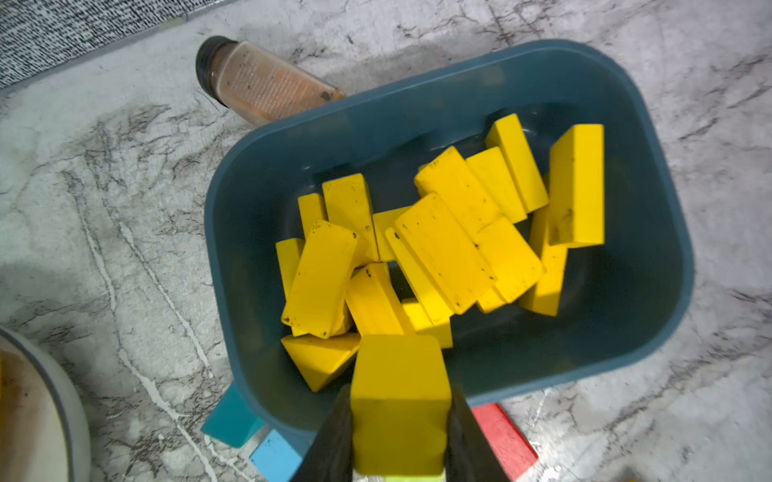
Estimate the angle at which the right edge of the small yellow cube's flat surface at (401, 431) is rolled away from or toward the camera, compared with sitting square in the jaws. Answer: 0°
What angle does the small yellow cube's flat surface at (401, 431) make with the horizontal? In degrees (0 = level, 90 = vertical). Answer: 11°
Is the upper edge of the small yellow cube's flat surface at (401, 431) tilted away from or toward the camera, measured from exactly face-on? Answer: toward
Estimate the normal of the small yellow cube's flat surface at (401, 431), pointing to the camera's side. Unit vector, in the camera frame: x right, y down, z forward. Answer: (-0.03, 0.11, -0.99)
